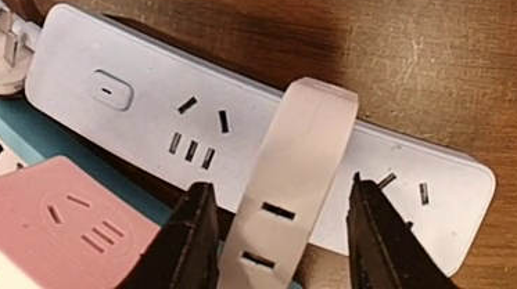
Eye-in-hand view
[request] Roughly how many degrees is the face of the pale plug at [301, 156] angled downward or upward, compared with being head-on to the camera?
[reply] up by 2 degrees
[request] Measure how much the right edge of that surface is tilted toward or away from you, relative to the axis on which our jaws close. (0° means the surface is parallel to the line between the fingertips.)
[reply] away by 4 degrees
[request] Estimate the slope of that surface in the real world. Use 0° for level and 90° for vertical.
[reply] 18 degrees
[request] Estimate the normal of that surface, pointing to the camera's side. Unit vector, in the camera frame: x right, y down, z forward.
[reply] x=0.01, y=-0.06, z=-1.00
